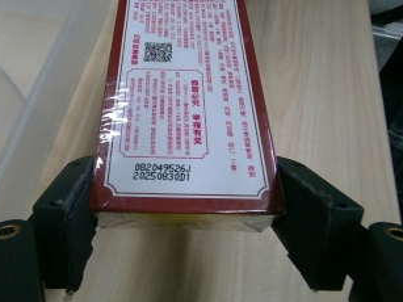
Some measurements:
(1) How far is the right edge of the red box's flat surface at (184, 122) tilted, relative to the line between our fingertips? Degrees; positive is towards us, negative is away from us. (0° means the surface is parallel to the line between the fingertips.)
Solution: 0
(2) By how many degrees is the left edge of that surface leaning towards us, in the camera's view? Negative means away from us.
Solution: 6
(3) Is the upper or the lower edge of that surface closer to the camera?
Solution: The lower edge.
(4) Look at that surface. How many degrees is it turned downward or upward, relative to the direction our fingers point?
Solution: 42° upward.
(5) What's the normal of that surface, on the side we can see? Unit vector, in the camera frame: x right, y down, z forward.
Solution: x=0.14, y=-0.44, z=-0.89
